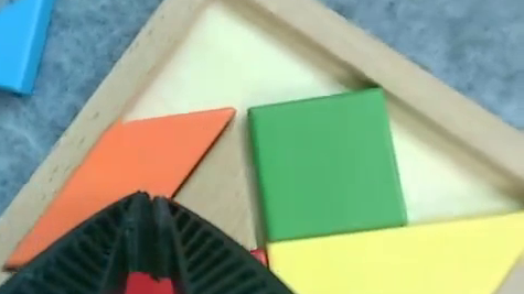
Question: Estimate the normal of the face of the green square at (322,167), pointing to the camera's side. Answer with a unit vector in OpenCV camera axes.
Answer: [0.03, -0.05, -1.00]

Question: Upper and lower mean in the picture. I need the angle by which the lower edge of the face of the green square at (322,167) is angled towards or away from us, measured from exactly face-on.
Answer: 1° towards

